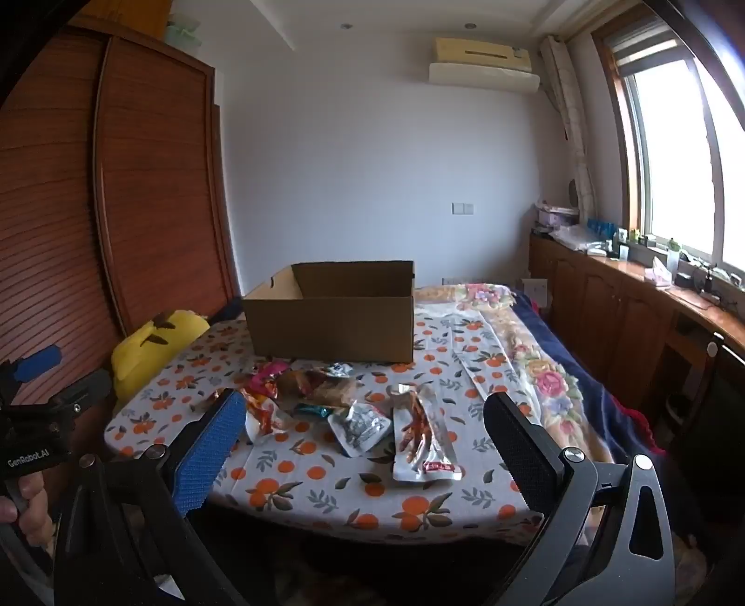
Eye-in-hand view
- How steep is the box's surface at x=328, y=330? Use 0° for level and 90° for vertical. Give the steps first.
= Normal (right, down, forward): [-0.13, 0.42, -0.90]
Up: [-0.06, -0.93, -0.36]
Result: 86°.
